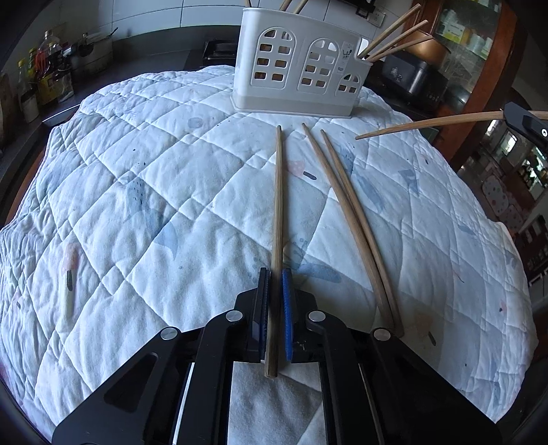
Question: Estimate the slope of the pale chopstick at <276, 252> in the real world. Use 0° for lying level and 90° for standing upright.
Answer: 0 deg

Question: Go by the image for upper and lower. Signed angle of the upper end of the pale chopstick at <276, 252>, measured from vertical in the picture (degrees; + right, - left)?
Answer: 2

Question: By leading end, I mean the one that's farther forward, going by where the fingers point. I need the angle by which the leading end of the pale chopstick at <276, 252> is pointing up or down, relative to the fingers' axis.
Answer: up by 38 deg

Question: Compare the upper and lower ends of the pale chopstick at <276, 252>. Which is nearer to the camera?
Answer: lower

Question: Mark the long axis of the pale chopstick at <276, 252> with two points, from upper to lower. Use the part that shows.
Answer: <281, 125> and <271, 377>

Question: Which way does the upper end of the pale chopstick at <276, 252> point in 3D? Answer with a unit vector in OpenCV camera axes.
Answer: (0.04, -0.81, 0.59)

